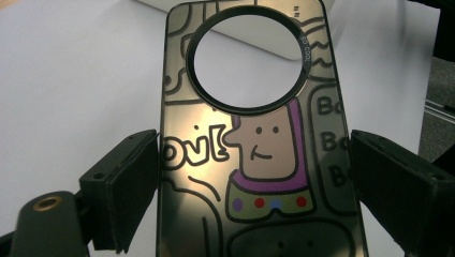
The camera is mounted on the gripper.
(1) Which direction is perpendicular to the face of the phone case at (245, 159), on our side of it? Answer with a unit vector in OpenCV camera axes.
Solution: x=-0.07, y=-0.28, z=-0.96
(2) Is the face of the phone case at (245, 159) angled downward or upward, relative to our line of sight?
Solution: up
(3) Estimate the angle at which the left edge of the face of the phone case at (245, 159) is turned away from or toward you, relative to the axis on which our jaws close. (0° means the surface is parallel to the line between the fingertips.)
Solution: away by 4 deg
